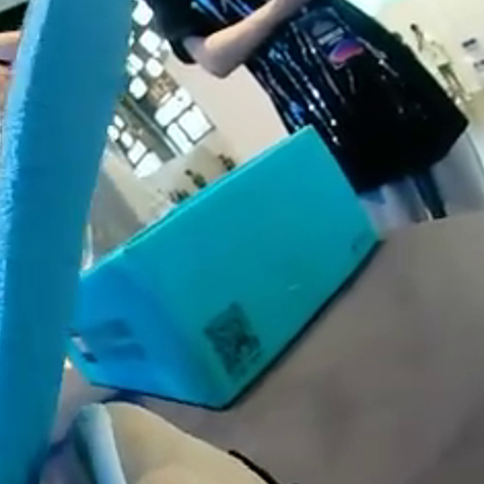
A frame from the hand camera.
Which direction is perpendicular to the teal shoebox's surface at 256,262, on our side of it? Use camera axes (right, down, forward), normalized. x=0.61, y=-0.24, z=-0.75
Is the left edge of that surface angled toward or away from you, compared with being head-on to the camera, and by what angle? 41° toward
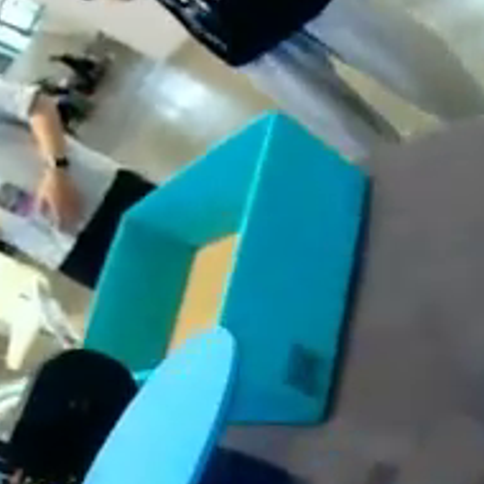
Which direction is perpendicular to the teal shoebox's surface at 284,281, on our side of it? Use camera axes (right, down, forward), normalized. x=0.60, y=-0.28, z=-0.75
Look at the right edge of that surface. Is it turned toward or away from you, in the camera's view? away
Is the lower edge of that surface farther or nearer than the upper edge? nearer
